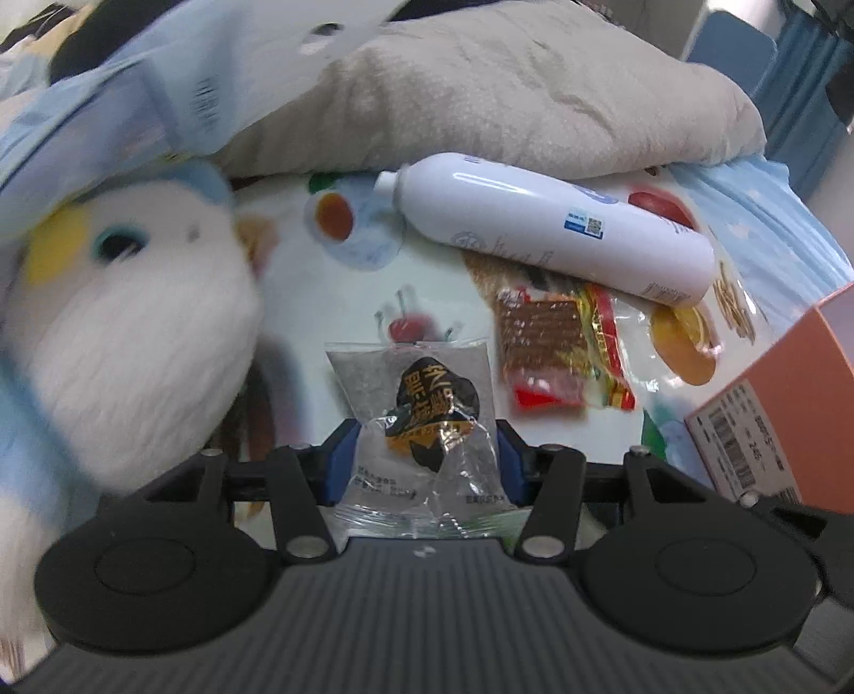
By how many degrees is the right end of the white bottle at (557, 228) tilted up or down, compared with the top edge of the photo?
18 deg down
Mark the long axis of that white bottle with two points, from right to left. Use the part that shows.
(712, 288) and (394, 184)
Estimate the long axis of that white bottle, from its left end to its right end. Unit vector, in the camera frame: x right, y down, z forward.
(0.97, 0.24, 0.04)
